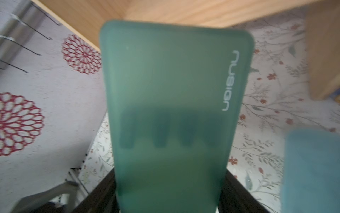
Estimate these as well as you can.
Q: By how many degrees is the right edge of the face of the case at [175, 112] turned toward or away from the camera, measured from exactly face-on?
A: Away from the camera by 5 degrees
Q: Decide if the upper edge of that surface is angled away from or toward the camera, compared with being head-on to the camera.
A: Toward the camera
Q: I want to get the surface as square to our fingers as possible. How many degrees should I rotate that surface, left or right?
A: Turn it left by 2 degrees
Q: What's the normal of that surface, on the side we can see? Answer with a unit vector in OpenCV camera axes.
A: (0.04, 0.31, -0.95)
